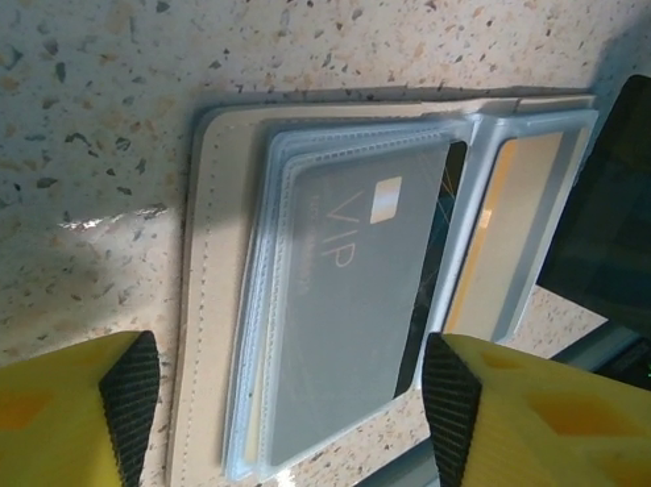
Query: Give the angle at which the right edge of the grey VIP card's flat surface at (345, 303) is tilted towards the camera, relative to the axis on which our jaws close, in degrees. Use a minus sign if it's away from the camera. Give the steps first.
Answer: Normal (right, down, forward): (0.60, 0.47, -0.65)
Line between the fingertips: (1.00, 0.00, 0.06)
Result: -34
